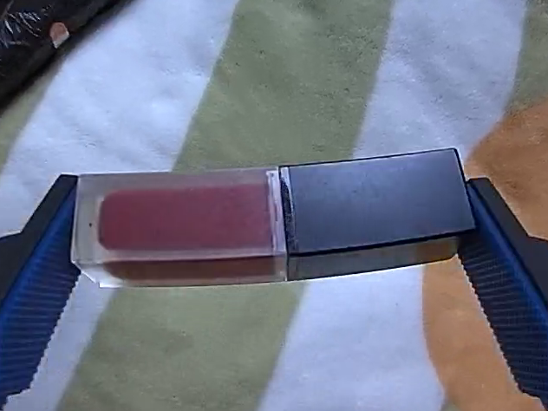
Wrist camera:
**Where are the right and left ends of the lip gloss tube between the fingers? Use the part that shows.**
column 471, row 200 and column 70, row 233

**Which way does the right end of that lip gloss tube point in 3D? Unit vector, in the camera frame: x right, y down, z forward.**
[1.00, -0.08, 0.03]

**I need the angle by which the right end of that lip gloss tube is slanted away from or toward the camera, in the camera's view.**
away by 2 deg

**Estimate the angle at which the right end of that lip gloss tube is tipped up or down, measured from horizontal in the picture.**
up by 5 deg

